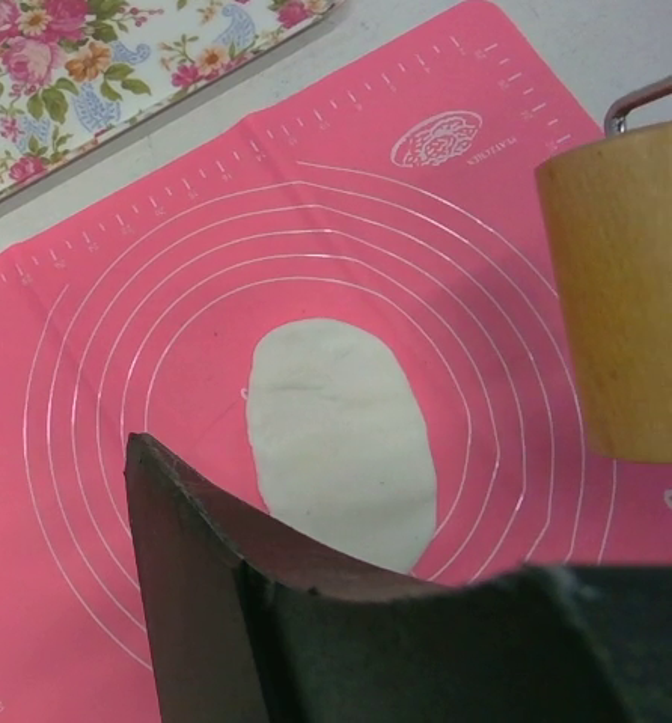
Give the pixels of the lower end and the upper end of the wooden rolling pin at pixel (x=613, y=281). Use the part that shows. (x=631, y=461) and (x=596, y=98)
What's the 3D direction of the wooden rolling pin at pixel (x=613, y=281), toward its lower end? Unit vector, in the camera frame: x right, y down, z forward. [0.13, 0.98, 0.15]
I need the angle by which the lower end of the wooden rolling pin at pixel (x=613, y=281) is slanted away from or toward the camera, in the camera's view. away by 6 degrees
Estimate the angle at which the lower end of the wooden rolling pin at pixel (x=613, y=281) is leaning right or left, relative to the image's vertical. right by 6 degrees
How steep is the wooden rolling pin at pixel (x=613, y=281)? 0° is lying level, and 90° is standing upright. 16 degrees
